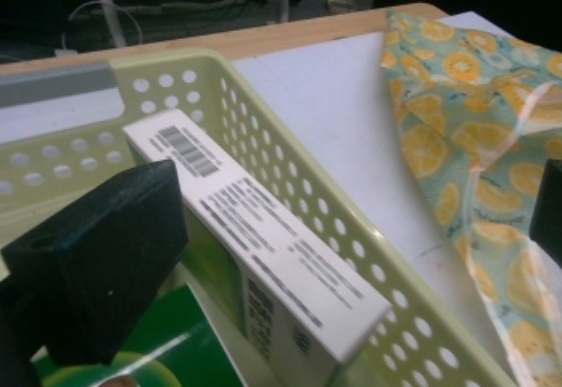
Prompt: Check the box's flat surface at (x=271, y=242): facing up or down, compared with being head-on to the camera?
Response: Up.

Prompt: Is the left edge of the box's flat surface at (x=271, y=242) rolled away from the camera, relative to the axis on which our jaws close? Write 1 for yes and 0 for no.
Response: 0

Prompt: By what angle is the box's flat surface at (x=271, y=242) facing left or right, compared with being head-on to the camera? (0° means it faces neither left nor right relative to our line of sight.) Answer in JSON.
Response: {"direction": "right", "degrees": 1}

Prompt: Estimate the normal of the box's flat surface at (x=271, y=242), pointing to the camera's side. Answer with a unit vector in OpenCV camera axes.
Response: [0.04, -0.64, -0.76]

